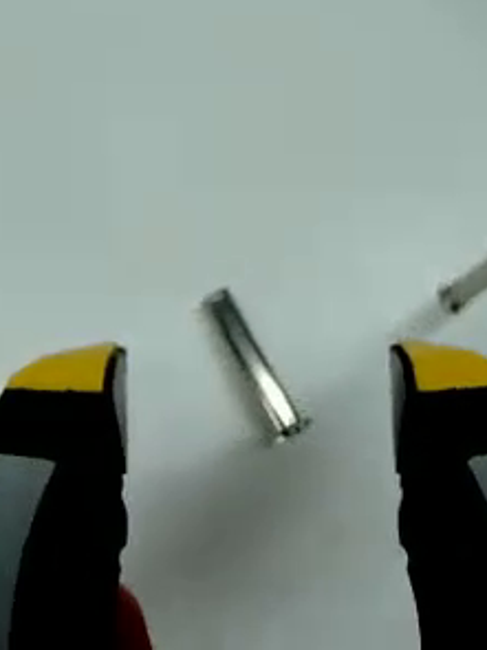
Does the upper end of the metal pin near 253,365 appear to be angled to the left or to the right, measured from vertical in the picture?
Left.
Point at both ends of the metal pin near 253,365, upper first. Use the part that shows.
213,292 and 295,435
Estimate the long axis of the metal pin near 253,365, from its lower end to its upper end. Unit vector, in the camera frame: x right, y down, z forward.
[-0.48, -0.87, 0.10]
